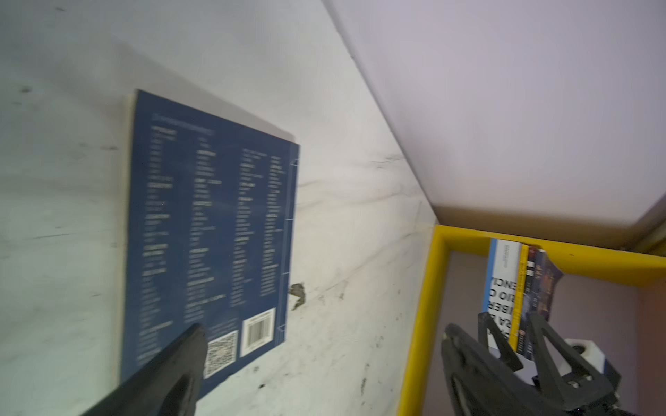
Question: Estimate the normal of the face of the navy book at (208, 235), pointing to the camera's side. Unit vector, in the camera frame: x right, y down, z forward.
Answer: [0.83, 0.12, -0.55]

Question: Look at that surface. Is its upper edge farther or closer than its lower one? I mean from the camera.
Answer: closer

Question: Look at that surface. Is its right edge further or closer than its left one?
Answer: further

